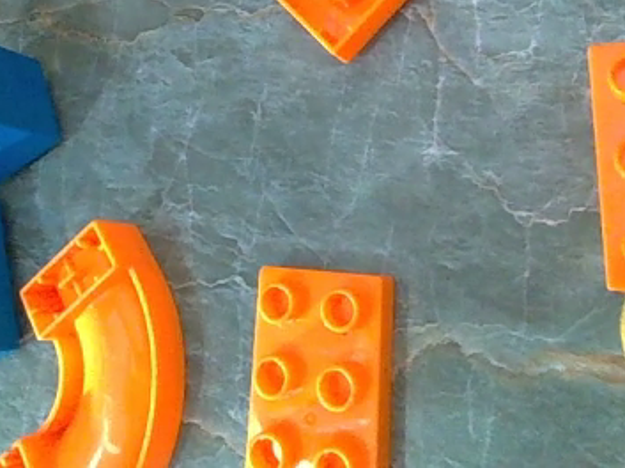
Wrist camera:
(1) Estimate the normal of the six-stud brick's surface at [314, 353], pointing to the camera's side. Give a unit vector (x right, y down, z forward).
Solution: [-0.35, -0.07, -0.93]
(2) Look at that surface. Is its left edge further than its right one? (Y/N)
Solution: Y
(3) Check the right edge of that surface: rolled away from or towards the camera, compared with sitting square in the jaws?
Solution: Towards
